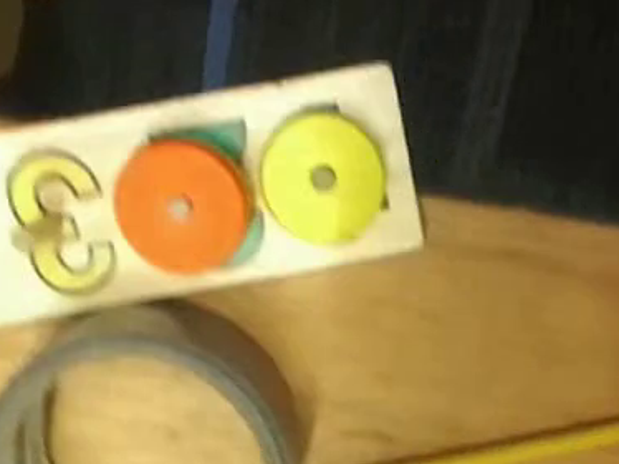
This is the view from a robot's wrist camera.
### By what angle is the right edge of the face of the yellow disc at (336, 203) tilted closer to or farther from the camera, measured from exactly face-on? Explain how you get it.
Normal (right, down, forward): (-0.04, 0.14, -0.99)
Result: Closer by 1 degree.

